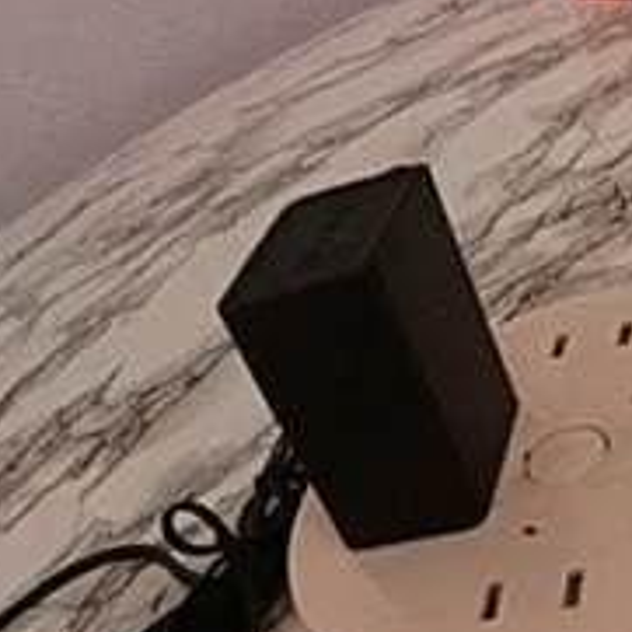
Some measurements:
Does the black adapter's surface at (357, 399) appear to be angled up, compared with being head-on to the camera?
Nope
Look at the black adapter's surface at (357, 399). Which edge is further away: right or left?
The left edge
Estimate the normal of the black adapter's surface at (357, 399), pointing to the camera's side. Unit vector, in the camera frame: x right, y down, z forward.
x=-0.26, y=0.52, z=-0.82
